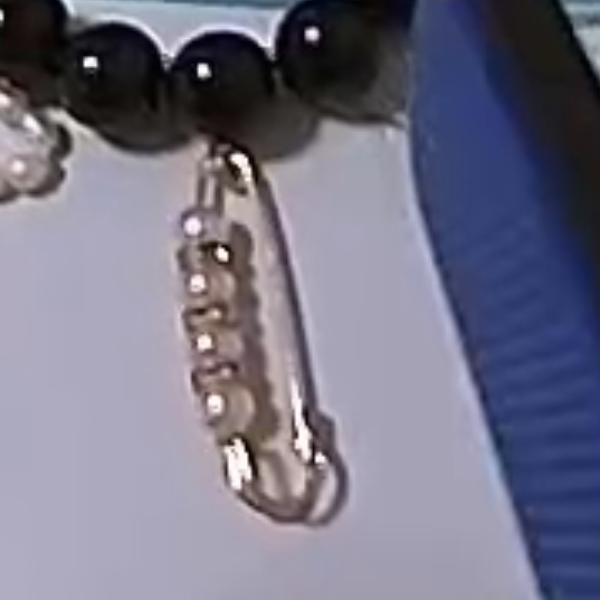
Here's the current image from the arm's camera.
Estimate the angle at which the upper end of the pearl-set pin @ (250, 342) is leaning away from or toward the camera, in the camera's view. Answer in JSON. {"direction": "away", "degrees": 21}
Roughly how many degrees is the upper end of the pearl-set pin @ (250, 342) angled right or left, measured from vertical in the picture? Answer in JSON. {"direction": "left", "degrees": 12}
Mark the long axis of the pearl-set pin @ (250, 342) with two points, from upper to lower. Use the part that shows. (210, 150) and (290, 532)
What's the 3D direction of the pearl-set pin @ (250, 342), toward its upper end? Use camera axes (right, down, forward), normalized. (-0.21, -0.91, 0.36)
